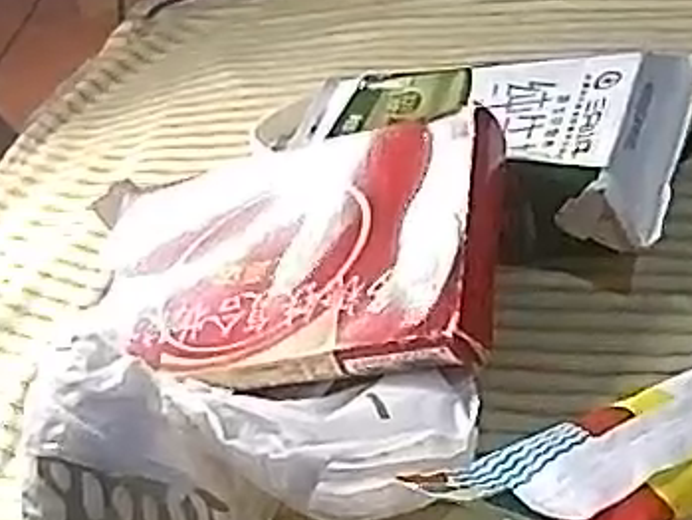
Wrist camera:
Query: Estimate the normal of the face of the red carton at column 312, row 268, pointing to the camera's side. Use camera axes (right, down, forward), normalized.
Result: x=-0.45, y=-0.64, z=-0.63
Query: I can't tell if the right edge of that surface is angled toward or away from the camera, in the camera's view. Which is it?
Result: toward
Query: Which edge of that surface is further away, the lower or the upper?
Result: upper
